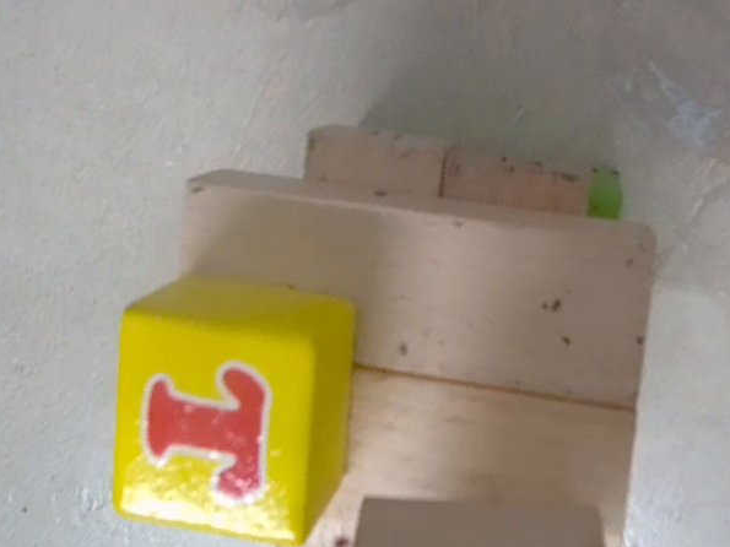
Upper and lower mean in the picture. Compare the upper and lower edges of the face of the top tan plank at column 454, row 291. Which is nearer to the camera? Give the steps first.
Normal (right, down, forward): [-0.27, 0.21, -0.94]
Result: the upper edge

